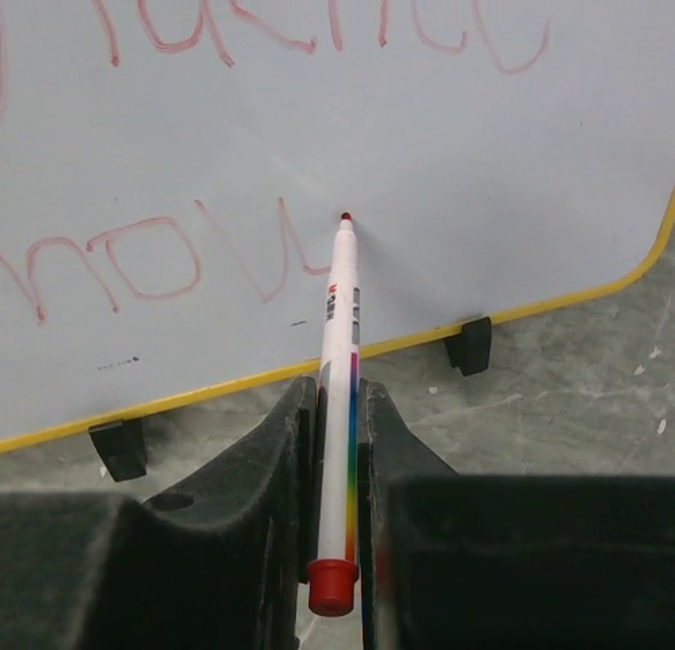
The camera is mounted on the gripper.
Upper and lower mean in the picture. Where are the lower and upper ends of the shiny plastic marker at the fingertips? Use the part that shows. x=335, y=616 and x=344, y=213
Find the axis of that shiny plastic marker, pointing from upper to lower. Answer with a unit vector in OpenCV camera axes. [-0.02, 0.61, -0.79]
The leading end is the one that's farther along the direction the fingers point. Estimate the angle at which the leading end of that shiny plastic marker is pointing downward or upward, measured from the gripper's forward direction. 12 degrees downward
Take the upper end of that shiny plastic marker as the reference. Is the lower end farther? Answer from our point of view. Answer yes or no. no
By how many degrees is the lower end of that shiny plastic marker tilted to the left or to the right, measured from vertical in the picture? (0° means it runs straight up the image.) 1 degree to the left
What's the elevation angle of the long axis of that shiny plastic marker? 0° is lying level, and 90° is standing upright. 40 degrees
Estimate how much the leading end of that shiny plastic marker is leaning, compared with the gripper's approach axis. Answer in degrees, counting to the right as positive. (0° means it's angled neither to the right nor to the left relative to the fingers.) -1
